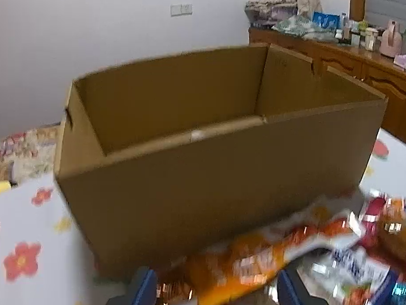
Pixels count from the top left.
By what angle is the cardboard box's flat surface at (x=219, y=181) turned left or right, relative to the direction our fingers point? 28° right
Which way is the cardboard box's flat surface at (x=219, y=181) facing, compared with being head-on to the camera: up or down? down
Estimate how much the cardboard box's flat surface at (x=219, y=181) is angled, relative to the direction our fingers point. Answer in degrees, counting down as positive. 30
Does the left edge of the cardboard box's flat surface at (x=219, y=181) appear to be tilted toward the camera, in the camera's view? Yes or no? yes
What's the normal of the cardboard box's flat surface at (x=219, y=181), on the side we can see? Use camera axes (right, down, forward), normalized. [0.38, 0.53, -0.76]
